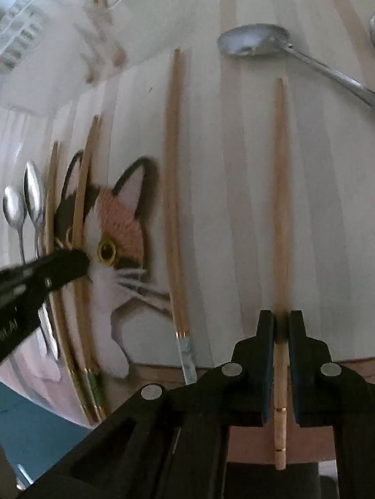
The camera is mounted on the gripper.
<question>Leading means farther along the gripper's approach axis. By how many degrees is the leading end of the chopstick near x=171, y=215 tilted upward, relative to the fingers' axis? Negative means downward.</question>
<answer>73</answer>
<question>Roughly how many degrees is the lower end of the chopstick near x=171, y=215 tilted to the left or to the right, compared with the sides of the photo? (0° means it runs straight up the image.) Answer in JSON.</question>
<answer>{"direction": "right", "degrees": 2}</answer>
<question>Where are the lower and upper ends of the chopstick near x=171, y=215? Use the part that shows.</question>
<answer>x=193, y=383 and x=181, y=48</answer>
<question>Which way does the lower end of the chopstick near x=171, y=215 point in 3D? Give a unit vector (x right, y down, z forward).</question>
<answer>[0.08, 0.99, -0.07]</answer>
